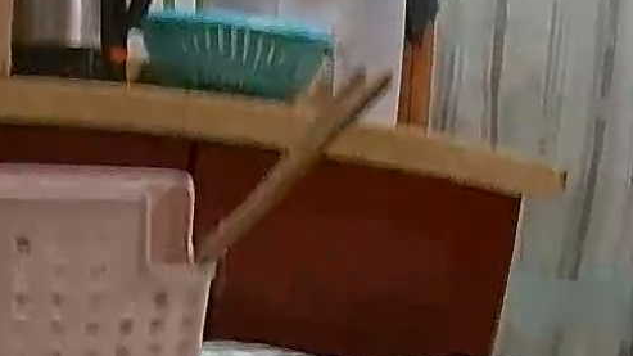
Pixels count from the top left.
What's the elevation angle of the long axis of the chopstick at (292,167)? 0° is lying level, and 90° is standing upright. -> 54°
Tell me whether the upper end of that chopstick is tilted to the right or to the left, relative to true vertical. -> Right
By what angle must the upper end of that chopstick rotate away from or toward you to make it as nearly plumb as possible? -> Turn it 8° away from me
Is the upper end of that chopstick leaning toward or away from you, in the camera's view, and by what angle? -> 10° toward
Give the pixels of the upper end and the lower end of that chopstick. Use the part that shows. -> (383,68) and (199,265)
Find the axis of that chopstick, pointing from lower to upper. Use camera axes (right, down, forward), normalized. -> (0.69, -0.70, -0.16)
